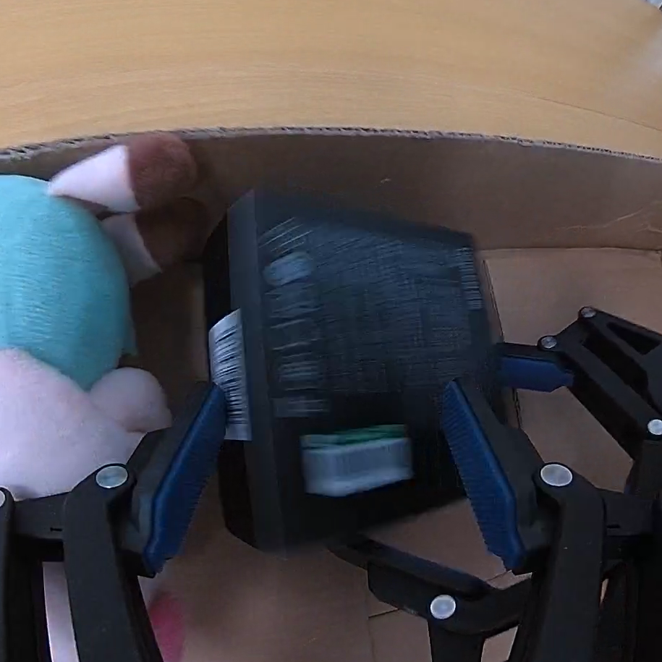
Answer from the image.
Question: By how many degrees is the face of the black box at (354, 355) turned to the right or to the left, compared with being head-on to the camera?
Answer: Right by 32°.

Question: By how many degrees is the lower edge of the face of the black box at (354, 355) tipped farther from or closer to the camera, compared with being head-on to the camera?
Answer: Closer by 13°.

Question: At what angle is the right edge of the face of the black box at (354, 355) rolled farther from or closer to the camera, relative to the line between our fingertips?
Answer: Farther by 28°.

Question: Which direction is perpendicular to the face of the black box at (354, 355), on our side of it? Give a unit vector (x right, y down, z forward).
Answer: x=0.48, y=-0.23, z=-0.85

